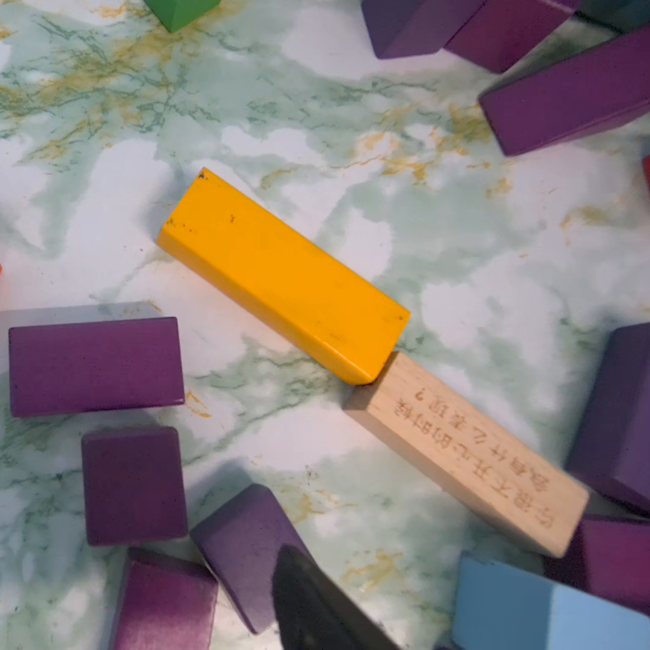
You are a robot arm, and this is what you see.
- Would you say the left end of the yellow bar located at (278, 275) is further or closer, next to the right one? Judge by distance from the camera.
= Closer.
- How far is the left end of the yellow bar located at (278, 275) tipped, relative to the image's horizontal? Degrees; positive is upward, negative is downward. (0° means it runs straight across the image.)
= 36
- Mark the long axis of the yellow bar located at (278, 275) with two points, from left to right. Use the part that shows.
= (177, 203) and (394, 358)
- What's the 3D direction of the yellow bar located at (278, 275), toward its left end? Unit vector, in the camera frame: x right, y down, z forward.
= (-0.75, -0.58, -0.30)
